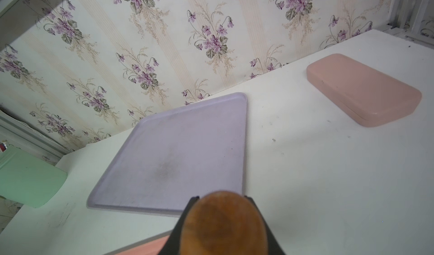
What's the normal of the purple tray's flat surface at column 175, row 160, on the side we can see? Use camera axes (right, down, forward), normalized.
[-0.40, -0.64, -0.66]
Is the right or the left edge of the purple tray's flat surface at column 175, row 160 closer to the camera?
right
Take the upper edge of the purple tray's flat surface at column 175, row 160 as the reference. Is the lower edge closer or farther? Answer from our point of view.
closer
